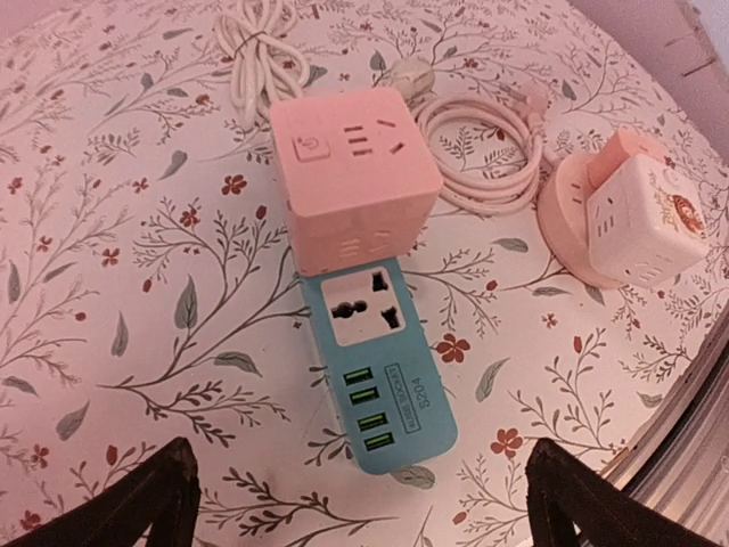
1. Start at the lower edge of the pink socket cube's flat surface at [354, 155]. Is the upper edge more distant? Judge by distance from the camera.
yep
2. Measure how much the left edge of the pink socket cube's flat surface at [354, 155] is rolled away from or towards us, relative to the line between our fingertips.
towards by 6 deg
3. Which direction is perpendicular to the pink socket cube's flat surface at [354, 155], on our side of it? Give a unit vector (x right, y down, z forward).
[0.11, -0.37, -0.92]
